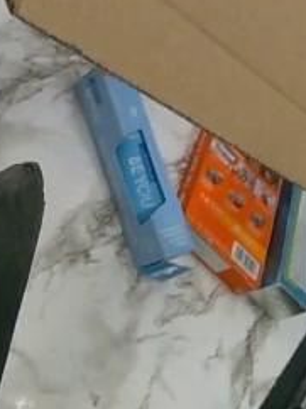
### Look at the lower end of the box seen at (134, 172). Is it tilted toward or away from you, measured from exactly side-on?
toward

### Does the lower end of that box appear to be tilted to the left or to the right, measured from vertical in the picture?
right

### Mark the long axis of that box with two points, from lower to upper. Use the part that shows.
(171, 277) and (98, 68)

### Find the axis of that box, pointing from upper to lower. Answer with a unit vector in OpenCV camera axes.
x=0.34, y=0.94, z=-0.08

